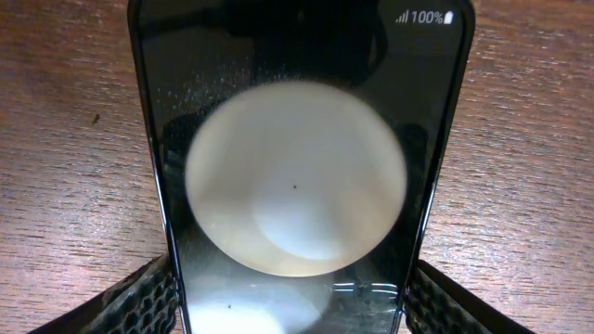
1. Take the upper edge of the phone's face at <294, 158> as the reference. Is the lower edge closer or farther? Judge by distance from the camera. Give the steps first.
Normal (right, down, forward): (-0.02, 0.40, -0.92)
Result: farther
